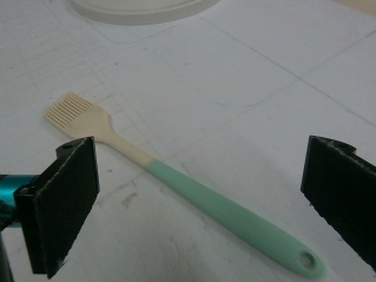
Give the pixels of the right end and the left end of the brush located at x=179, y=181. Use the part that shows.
x=322, y=275 and x=54, y=98
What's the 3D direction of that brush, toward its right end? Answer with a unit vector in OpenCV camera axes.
x=0.81, y=0.46, z=-0.38
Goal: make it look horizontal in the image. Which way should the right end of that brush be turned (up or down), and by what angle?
Turn it up by 33 deg
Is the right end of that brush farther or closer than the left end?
Closer
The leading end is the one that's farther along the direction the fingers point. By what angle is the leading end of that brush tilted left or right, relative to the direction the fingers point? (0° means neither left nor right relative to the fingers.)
Left by 55 deg
